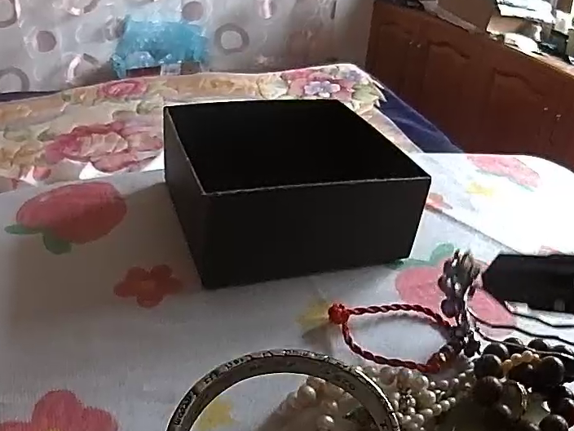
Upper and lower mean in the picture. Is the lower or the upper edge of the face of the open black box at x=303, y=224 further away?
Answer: The lower edge
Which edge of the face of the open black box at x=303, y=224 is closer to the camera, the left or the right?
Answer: The left edge
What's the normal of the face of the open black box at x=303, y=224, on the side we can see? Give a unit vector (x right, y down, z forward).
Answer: x=0.34, y=0.52, z=-0.78
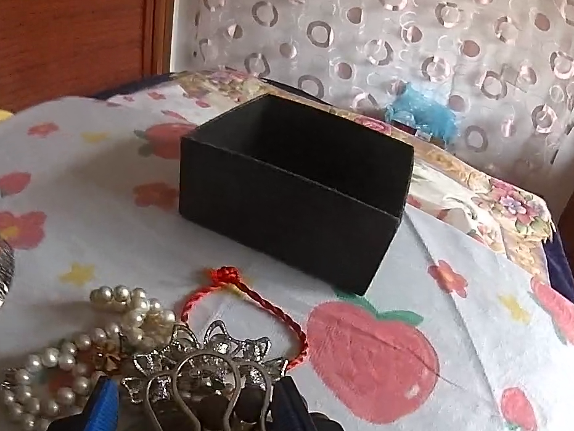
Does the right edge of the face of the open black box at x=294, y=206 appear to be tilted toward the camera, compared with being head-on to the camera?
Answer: Yes
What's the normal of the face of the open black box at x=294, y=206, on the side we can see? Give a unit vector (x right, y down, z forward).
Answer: x=-0.36, y=0.45, z=-0.82
